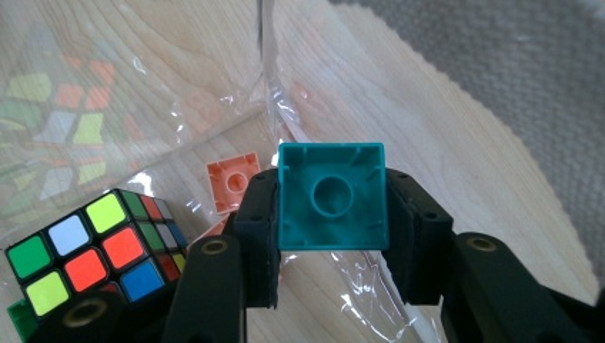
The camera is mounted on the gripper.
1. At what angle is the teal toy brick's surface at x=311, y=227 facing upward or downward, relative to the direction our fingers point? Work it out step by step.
Normal (right, down, forward): x=-0.02, y=-0.28, z=-0.96
Fingers: x=-0.01, y=-0.29, z=0.96
Result: upward by 33°
